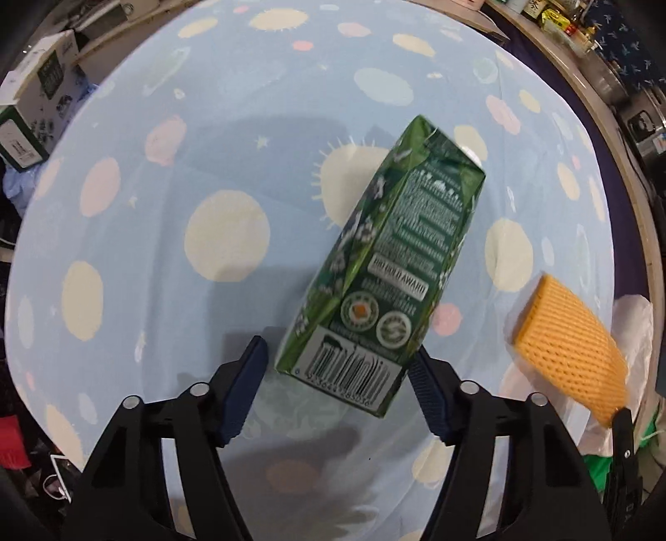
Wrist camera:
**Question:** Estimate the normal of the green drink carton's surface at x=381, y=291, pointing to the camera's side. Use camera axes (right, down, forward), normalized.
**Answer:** x=0.09, y=0.01, z=-1.00

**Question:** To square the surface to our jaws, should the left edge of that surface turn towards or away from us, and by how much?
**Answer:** Turn it away from us by 4°

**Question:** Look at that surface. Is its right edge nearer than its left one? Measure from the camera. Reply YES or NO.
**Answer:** NO

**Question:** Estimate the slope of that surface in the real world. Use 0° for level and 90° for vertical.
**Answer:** 9°

